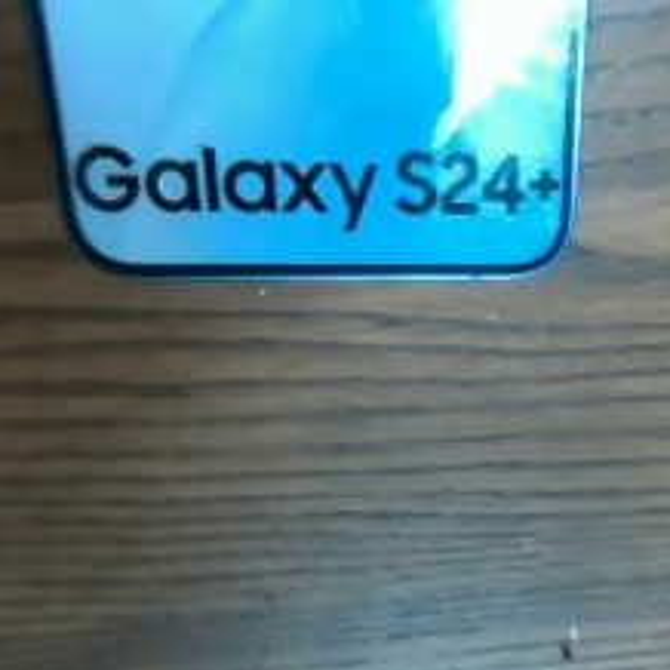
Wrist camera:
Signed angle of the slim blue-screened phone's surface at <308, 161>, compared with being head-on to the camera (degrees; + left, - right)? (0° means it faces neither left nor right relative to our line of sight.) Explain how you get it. Normal (right, down, forward): x=-0.02, y=0.27, z=-0.96
Result: 2
